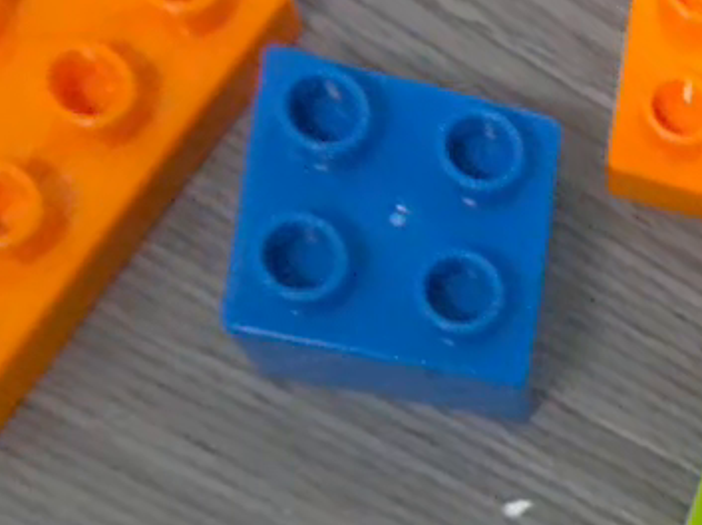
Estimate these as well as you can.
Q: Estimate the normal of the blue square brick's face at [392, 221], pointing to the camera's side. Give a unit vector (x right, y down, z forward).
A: (-0.10, -0.32, -0.94)
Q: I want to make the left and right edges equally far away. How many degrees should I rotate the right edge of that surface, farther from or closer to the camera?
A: turn it farther from the camera by 4°
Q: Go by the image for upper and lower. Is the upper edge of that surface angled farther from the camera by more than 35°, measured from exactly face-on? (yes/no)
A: no
